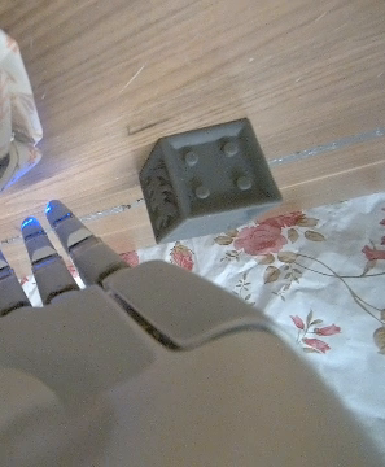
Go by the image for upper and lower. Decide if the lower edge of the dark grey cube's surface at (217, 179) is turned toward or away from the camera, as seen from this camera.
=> Toward
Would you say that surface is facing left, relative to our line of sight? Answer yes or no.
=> No
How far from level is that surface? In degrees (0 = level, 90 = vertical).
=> 87 degrees
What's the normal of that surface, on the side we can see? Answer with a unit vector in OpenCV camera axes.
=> [0.35, -0.31, -0.88]
